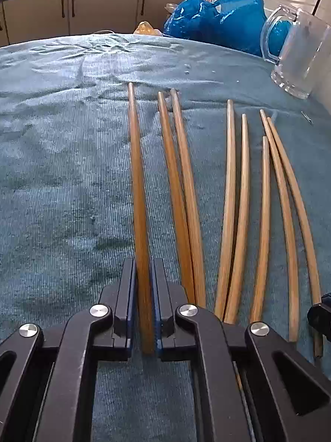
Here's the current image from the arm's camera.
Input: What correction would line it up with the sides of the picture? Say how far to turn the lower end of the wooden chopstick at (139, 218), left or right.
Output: turn it left by 3°
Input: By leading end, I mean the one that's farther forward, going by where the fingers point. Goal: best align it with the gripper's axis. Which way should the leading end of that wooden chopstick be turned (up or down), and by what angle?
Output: turn it down by 44°
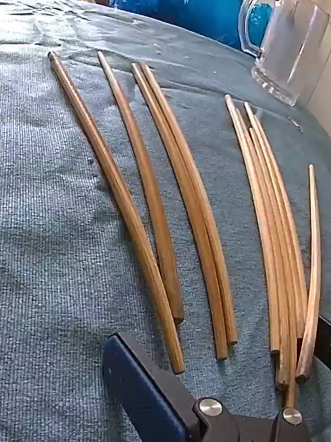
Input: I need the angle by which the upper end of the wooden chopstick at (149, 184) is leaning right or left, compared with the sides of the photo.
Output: left by 16°
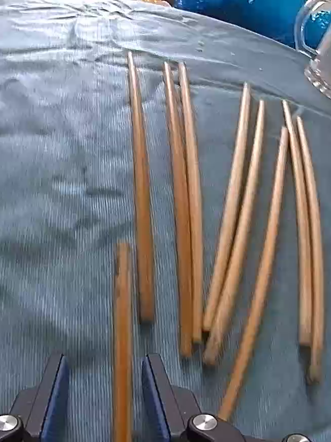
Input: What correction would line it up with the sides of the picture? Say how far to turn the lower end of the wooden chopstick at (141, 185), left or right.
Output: turn it left by 3°
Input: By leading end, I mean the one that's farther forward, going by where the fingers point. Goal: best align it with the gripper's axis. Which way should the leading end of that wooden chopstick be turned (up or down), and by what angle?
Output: turn it down by 53°
